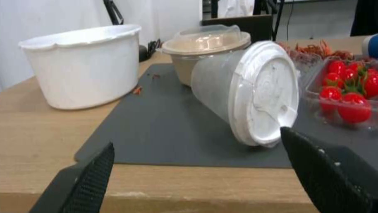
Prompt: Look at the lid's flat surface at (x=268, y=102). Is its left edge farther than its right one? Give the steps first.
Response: Normal (right, down, forward): [0.41, 0.22, -0.89]
Result: no

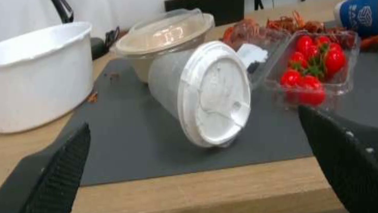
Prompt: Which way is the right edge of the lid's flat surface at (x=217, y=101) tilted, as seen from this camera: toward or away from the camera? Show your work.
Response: Normal (right, down, forward): [0.52, 0.19, -0.83]
Result: away from the camera

